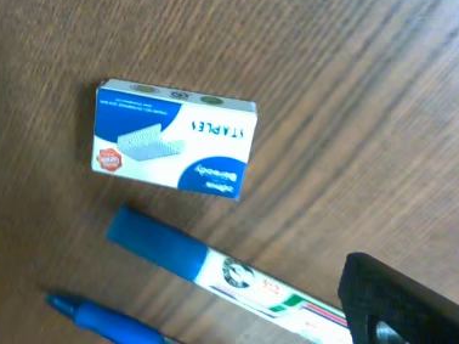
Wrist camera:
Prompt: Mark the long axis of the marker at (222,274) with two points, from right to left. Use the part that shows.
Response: (352,340) and (114,219)

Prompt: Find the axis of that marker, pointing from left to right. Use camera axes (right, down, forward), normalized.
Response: (0.88, 0.44, 0.17)

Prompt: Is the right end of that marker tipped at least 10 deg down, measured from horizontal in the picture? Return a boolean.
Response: True

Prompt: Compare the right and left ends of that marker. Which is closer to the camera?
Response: The left end

